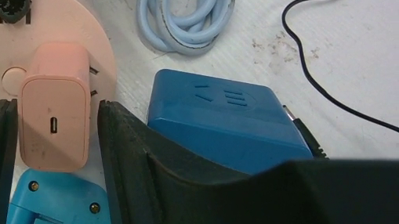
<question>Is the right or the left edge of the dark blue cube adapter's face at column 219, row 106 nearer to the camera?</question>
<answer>left</answer>
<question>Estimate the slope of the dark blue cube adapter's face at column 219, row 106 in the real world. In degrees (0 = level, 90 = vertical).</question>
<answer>47 deg</answer>
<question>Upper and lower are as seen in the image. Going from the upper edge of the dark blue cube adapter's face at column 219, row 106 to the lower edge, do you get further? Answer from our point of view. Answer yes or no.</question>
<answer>no</answer>
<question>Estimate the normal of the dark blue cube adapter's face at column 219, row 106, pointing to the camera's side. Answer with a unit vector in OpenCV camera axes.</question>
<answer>[0.17, -0.87, -0.46]</answer>
